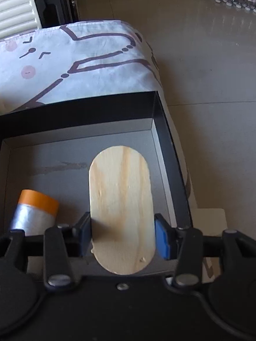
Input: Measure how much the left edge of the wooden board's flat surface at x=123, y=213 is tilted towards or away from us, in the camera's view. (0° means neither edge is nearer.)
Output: 2° away
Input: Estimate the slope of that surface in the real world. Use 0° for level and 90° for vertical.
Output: 11°
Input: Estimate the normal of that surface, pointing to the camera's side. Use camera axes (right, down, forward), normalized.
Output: (-0.01, -0.25, -0.97)
